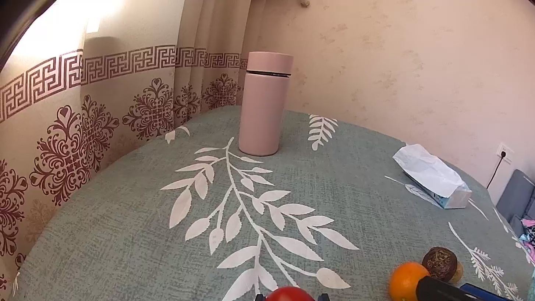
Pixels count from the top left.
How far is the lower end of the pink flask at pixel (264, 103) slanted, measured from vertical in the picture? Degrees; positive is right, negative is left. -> -8
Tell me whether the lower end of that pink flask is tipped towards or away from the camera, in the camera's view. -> Away
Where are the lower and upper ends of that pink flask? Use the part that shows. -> (257, 156) and (272, 52)
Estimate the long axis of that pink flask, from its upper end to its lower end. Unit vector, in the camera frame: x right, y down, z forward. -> (-0.11, 0.92, 0.38)
